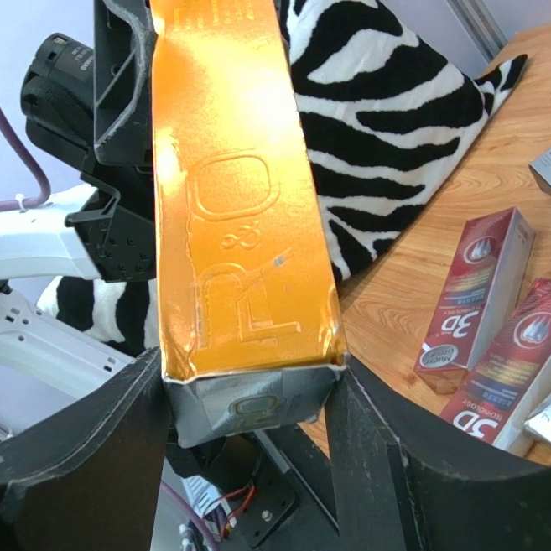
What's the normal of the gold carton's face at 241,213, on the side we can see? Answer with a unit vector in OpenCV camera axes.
[0.00, -0.49, -0.87]
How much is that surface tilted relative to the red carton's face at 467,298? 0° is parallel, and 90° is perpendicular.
51°.
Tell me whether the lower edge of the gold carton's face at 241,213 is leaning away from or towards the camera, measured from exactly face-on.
Towards.
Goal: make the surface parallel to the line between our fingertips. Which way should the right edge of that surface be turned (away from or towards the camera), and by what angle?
Turn it away from the camera by 2°.
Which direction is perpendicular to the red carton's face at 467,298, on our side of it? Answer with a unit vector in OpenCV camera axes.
[-0.68, -0.63, -0.37]
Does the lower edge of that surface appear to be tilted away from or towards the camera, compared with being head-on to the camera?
Towards.
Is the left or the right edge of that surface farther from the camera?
Left.
